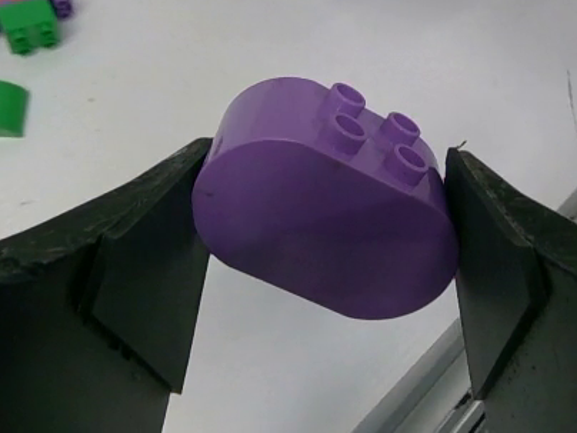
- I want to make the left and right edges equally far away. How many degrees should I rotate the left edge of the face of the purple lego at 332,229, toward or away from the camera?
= turn it toward the camera by 3°
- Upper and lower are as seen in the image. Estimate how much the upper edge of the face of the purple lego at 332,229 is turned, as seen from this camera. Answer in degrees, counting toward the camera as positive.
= 36
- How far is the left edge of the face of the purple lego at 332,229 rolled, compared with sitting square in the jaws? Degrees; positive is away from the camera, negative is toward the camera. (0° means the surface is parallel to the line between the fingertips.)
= 0
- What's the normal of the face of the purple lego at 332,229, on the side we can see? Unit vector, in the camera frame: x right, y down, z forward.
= (-0.11, 0.56, -0.82)
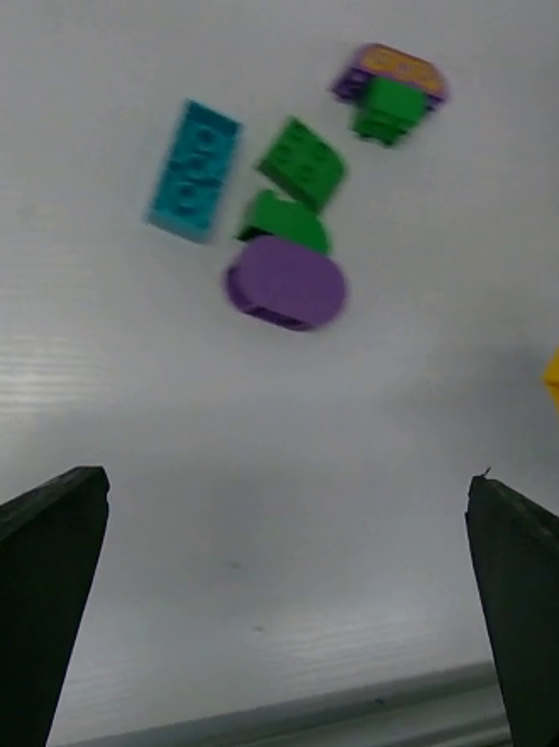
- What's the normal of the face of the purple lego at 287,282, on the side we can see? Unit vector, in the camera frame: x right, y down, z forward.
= (0.31, -0.04, -0.95)
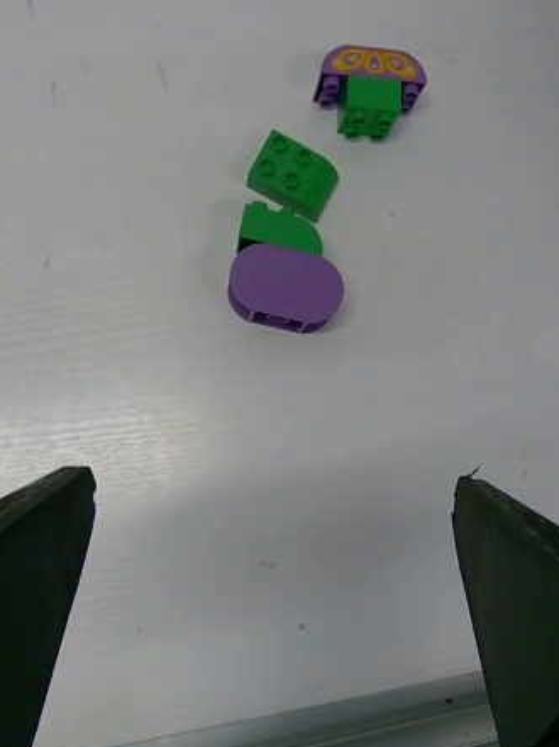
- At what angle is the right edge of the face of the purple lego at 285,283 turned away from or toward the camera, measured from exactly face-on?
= away from the camera by 7°
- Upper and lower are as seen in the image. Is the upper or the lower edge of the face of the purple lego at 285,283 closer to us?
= the lower edge
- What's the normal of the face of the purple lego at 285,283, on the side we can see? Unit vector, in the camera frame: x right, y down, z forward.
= (0.10, -0.11, -0.99)
